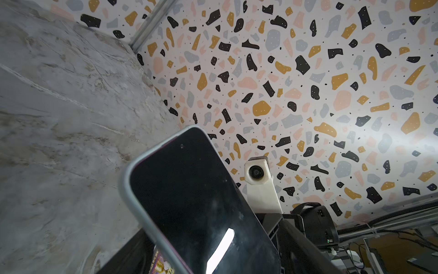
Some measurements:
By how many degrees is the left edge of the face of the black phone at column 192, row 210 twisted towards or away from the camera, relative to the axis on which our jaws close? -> 45° towards the camera
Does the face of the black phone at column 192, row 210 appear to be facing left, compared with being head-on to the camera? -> no
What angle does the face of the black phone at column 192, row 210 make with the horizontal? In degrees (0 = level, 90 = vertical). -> 16°
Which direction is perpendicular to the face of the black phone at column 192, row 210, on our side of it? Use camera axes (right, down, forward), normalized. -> x=0.72, y=-0.37, z=-0.59
